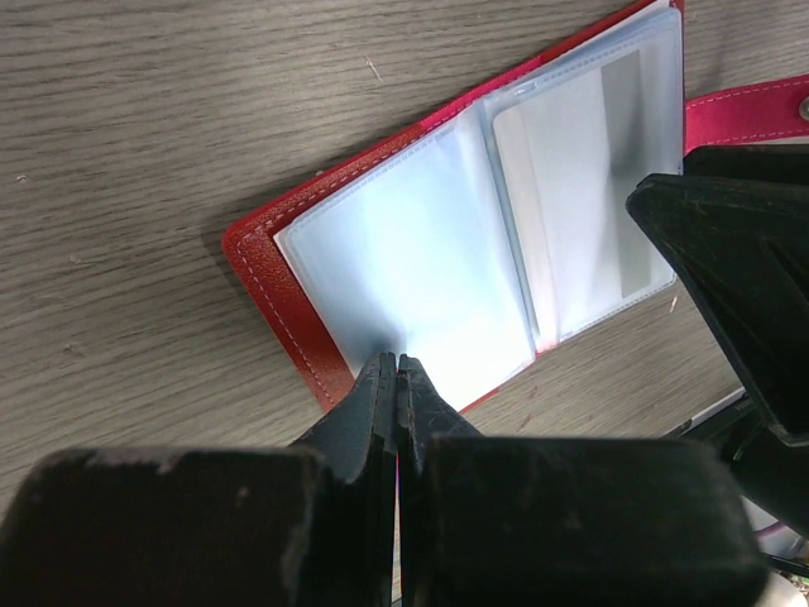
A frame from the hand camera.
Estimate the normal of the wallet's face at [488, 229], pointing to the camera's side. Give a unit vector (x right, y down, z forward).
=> (0.42, 0.38, -0.83)
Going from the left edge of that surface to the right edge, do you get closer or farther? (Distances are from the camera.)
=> farther
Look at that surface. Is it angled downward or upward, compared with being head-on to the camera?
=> down
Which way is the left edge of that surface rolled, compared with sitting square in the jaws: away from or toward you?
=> toward
